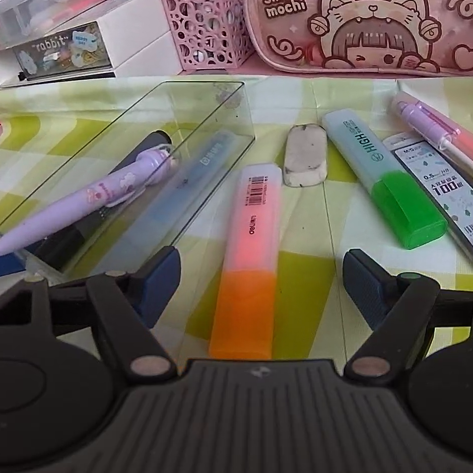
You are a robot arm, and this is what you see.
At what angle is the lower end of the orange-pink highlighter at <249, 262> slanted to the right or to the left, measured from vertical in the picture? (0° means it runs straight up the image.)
To the left by 7 deg.
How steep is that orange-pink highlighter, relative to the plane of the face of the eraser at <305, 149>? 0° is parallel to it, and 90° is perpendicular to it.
1 deg.
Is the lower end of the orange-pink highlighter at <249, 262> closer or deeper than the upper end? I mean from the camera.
Closer.
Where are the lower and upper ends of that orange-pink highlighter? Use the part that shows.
<237, 361> and <260, 162>
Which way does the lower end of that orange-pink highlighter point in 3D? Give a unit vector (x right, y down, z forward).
(-0.12, 0.77, -0.63)
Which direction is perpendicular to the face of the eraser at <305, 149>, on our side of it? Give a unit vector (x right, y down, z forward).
(-0.29, -0.64, -0.71)
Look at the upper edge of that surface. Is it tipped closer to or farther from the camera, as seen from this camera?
Farther from the camera.
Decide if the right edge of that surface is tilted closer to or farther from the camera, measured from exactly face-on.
Closer to the camera.
